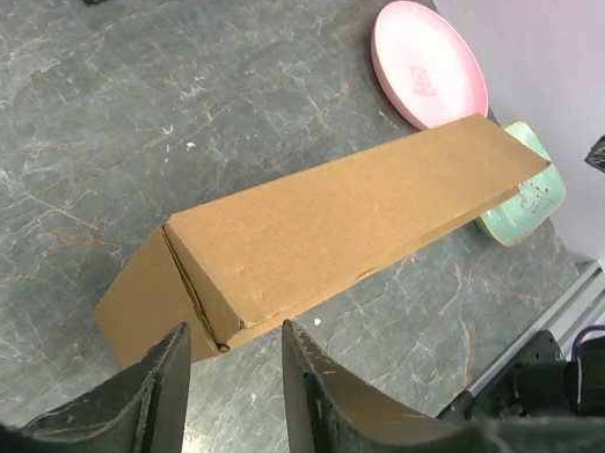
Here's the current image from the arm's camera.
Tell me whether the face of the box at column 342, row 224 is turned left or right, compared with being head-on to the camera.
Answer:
right
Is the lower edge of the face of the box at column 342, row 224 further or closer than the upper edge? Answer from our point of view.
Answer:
closer
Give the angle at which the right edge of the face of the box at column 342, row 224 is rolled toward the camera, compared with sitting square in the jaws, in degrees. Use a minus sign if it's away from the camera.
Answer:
-15
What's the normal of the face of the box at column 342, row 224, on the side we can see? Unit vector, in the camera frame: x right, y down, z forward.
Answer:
[0.37, -0.59, -0.72]
